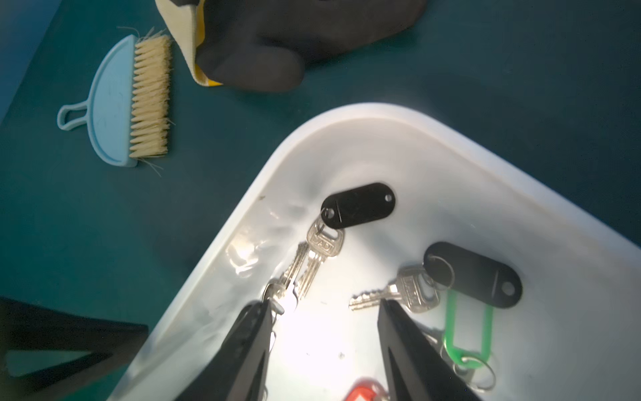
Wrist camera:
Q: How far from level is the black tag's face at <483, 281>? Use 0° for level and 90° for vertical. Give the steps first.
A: Normal (right, down, forward): (-0.31, -0.09, -0.95)
Up: (-0.28, -0.07, -0.96)
Result: 2°.
